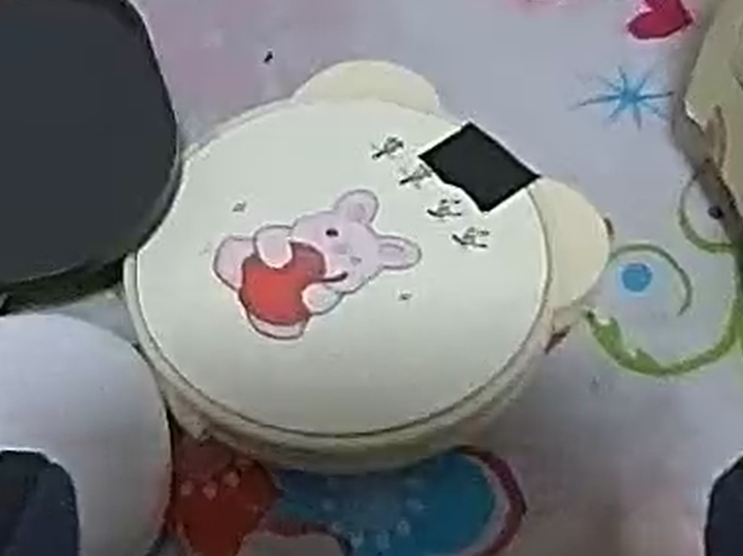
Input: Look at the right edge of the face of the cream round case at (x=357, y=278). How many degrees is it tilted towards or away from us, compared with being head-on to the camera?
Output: towards by 1°
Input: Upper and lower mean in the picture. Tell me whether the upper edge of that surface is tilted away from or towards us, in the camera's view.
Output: away
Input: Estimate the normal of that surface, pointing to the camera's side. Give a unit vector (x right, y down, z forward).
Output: x=-0.01, y=-0.57, z=-0.82
